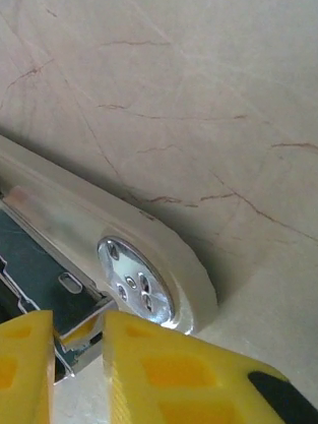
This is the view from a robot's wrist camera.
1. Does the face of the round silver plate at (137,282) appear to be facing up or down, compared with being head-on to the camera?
down
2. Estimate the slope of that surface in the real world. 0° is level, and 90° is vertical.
6°
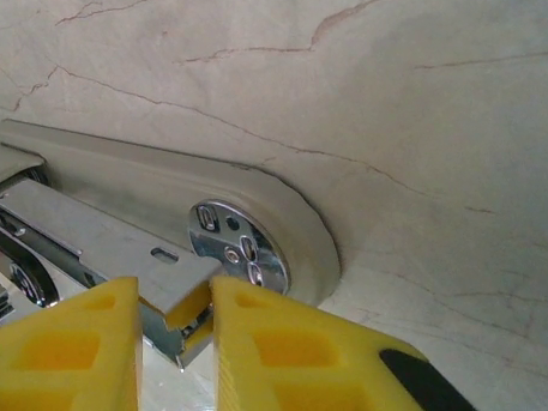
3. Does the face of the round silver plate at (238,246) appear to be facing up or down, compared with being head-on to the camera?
down
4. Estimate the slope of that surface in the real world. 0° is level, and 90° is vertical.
2°
